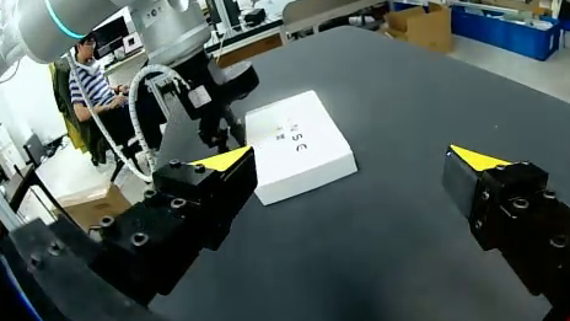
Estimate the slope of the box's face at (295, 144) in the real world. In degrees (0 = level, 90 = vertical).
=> 1 degree
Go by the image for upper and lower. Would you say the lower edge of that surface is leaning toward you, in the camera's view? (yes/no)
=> yes
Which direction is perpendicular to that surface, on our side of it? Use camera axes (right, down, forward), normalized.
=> x=-0.34, y=-0.71, z=-0.61
